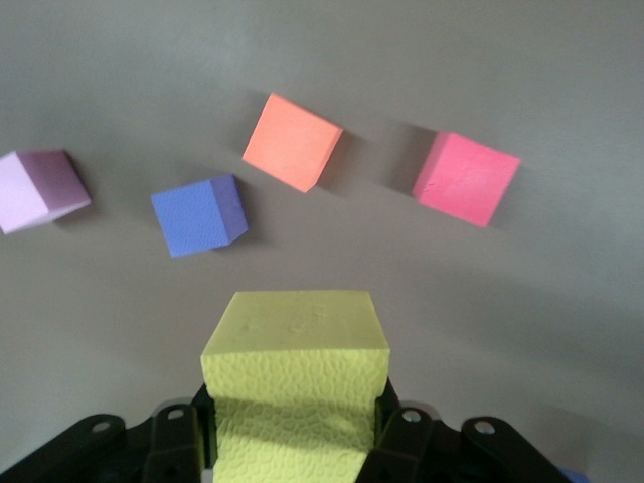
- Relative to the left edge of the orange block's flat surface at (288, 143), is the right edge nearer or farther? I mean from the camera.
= nearer
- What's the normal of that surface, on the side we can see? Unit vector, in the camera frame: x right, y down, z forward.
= (-0.13, 0.29, -0.95)
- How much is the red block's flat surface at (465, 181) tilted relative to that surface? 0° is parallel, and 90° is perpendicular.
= 0 degrees
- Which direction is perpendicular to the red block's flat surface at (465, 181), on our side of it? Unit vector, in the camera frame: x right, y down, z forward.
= (-0.13, 0.29, -0.95)
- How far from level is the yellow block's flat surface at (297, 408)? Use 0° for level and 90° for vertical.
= 10 degrees
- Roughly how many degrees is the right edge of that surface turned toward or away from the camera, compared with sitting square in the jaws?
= 2 degrees away
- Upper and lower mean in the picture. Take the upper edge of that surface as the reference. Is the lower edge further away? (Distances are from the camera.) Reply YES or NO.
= YES
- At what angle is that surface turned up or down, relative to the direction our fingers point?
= 7 degrees down
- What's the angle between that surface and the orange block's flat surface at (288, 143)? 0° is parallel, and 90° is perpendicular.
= 10 degrees
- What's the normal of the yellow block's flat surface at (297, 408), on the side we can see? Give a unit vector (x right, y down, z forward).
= (0.02, 0.20, -0.98)
